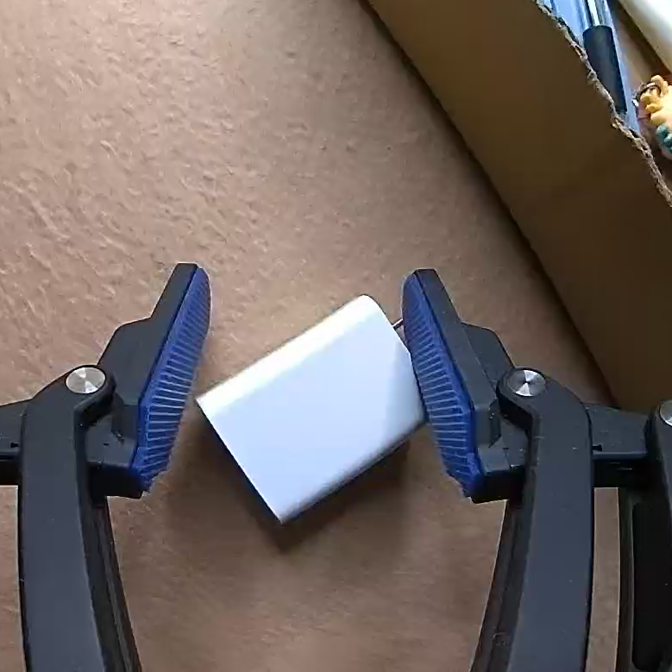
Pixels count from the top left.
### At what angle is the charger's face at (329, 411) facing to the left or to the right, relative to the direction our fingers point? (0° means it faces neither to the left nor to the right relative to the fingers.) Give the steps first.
Normal (right, down, forward): [0.18, -0.03, -0.98]
Fingers: [-0.06, -0.60, 0.80]
Result: 8 deg right.

